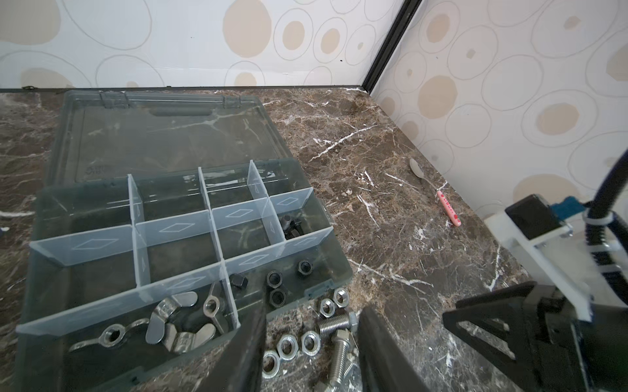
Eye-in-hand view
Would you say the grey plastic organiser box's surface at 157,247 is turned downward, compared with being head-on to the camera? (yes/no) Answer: No.
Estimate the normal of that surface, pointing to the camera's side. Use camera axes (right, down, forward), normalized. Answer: x=0.33, y=-0.58, z=-0.75
